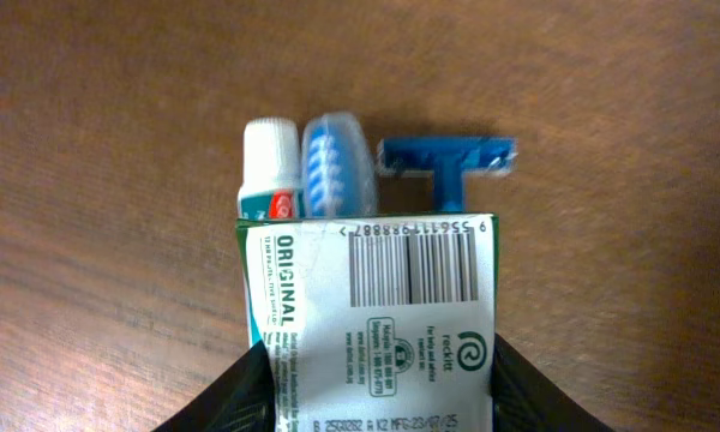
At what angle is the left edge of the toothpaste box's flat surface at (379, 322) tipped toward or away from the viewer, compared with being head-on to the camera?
0°
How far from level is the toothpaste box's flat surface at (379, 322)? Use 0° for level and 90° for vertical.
6°
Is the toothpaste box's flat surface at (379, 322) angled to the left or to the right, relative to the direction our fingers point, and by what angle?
1° right
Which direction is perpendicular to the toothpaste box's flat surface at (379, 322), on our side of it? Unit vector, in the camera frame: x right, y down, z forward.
[-0.05, -0.10, -0.99]
